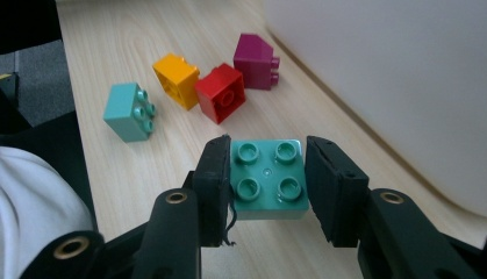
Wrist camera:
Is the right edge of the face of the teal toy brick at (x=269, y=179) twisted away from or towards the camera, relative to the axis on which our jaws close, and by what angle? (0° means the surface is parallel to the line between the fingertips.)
0 deg
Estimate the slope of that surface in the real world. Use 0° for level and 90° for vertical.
5 deg
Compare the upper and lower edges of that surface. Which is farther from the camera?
upper
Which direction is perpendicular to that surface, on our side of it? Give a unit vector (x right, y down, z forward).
[0.01, -0.50, -0.87]
